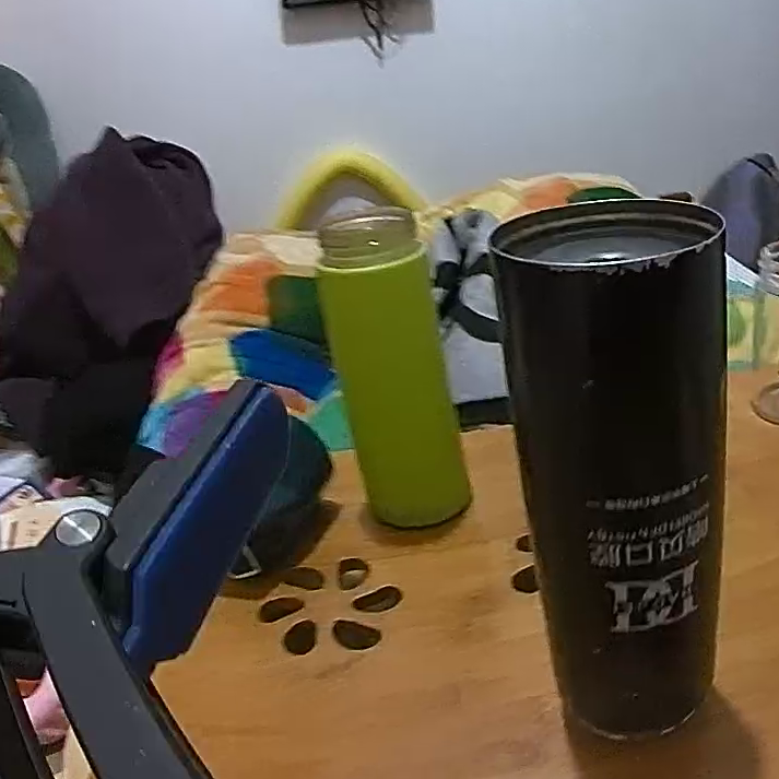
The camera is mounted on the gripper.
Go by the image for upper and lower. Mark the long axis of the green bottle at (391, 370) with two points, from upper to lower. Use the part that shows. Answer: (360, 211) and (429, 526)
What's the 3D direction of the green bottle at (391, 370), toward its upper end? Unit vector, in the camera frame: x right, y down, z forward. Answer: x=-0.19, y=-0.88, z=-0.43
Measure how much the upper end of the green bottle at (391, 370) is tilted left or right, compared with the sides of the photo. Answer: left by 12°
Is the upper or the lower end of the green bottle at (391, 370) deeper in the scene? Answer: lower
